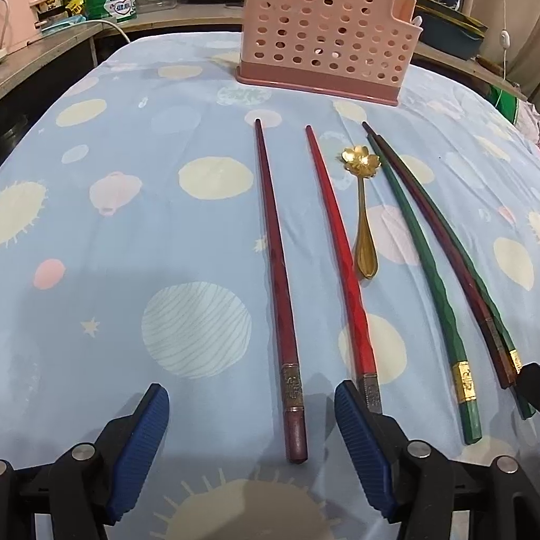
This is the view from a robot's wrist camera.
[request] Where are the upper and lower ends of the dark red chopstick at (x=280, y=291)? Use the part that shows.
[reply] (x=256, y=120) and (x=298, y=464)
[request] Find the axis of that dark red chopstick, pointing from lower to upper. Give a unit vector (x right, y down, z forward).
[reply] x=-0.09, y=-0.81, z=0.58
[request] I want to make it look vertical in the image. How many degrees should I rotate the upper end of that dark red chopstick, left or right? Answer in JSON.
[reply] {"turn": "right", "degrees": 7}
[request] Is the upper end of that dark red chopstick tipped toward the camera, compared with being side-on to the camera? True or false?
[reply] False
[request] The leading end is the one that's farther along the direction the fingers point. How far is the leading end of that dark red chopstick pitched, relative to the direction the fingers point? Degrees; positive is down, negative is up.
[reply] -44
